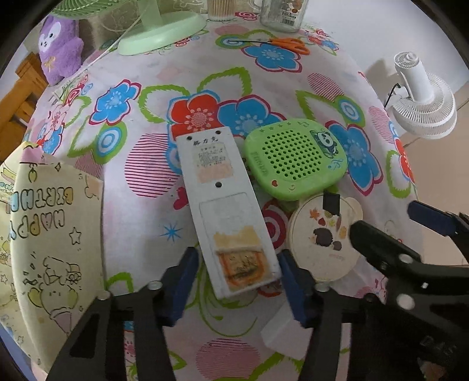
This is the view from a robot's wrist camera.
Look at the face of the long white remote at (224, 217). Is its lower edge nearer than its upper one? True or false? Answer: True.
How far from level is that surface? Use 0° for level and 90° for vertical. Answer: 7°.
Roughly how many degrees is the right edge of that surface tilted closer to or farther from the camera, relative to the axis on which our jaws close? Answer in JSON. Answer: {"direction": "farther", "degrees": 3}
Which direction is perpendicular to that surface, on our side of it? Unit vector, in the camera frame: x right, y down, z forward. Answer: (0.06, -0.37, -0.93)
